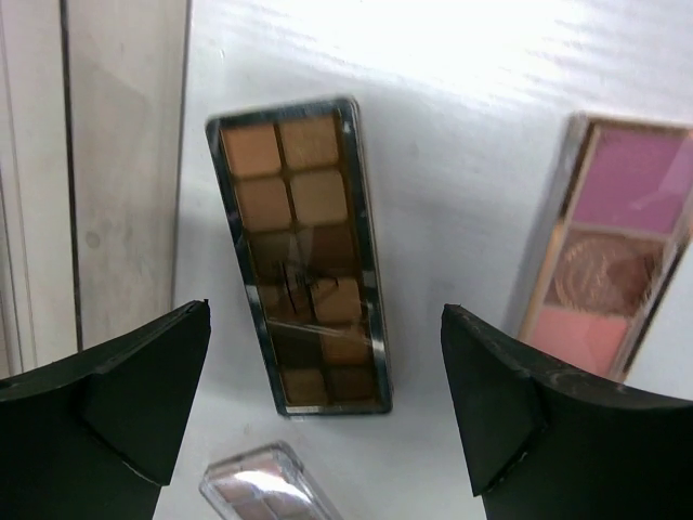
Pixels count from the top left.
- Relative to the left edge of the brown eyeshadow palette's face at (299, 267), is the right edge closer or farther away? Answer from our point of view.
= Closer.
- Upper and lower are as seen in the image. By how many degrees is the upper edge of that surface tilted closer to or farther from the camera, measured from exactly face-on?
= Closer to the camera by 23 degrees.
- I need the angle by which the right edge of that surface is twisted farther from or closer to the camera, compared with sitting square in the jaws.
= Closer to the camera by 7 degrees.
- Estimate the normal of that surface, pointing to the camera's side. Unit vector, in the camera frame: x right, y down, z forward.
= [-0.11, 0.36, -0.93]
